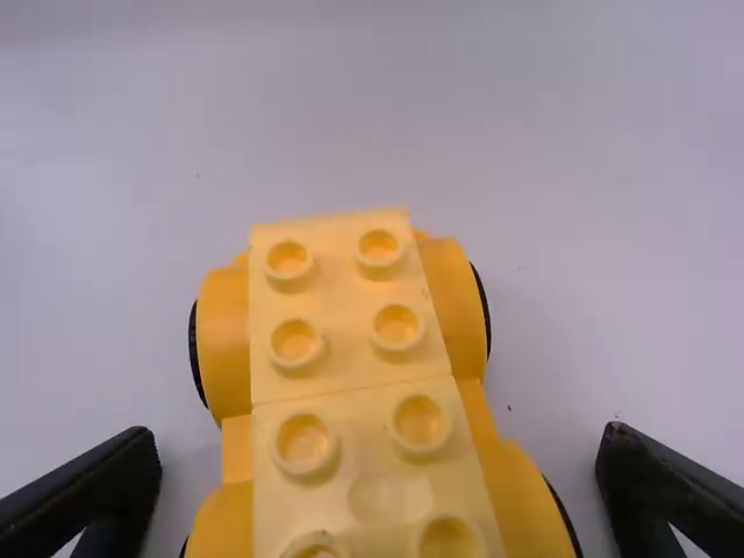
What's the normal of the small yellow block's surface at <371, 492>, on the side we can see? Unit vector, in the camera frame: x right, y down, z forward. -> [-0.03, -0.59, -0.81]
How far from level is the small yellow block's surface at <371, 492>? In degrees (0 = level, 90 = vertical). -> 1 deg
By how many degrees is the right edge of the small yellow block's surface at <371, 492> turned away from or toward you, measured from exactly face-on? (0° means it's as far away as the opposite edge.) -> toward by 2 deg
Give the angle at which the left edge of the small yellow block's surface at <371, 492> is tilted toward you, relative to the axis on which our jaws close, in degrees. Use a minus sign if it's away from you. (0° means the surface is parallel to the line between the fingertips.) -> -1
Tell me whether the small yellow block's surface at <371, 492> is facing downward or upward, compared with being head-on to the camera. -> up
